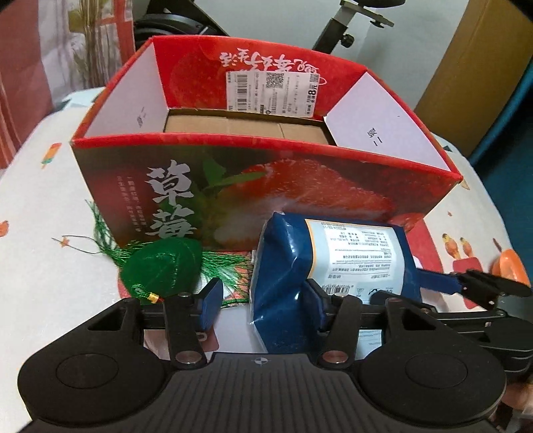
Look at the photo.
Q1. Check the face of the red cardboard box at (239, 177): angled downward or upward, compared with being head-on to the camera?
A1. downward

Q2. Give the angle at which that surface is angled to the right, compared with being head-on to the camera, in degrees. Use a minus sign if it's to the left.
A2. 5

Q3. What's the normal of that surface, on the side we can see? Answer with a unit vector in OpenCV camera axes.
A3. (0.13, 0.81, -0.57)

